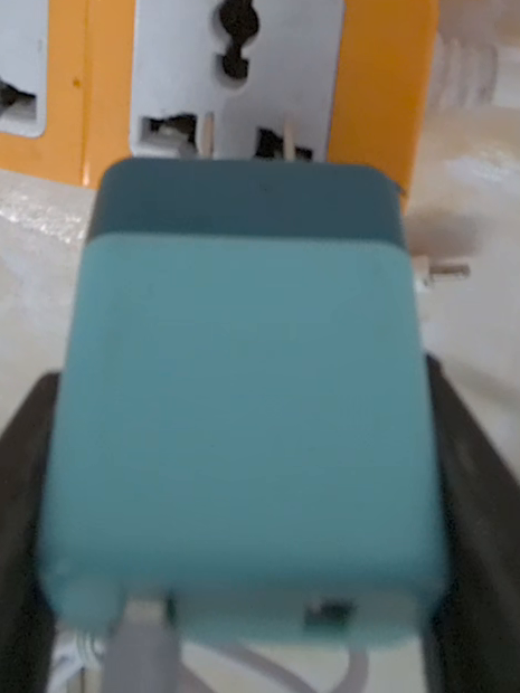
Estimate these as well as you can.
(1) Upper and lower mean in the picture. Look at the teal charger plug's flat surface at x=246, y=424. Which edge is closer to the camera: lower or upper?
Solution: The lower edge
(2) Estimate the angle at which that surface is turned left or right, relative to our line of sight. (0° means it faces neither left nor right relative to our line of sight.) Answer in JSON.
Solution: {"direction": "right", "degrees": 5}
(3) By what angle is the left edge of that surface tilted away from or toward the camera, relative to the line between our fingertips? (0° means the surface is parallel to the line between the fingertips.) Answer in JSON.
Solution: {"direction": "toward", "degrees": 4}
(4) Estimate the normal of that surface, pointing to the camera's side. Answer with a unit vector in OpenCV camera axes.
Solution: [0.10, -0.29, -0.95]
